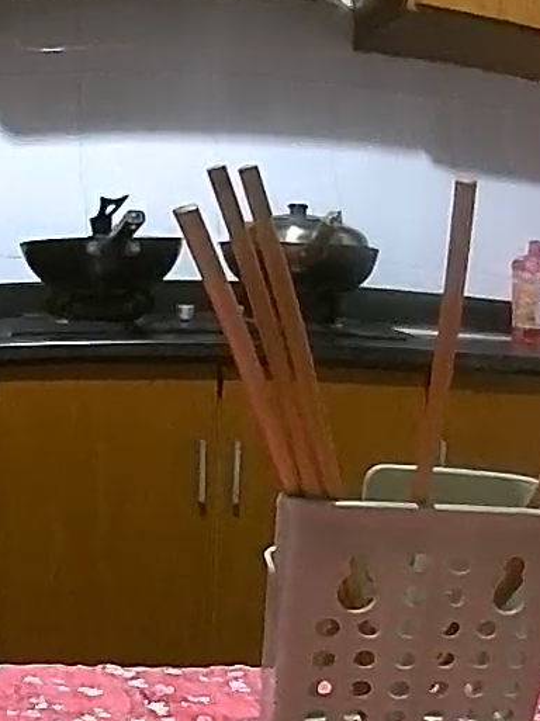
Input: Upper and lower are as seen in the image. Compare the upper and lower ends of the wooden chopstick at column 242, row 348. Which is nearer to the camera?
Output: Upper.
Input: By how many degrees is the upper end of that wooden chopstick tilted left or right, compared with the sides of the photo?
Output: Left by 21 deg.
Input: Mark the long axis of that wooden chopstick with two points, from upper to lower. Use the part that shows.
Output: column 184, row 205 and column 294, row 493
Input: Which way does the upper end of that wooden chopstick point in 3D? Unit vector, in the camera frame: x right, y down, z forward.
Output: [-0.30, -0.87, -0.39]
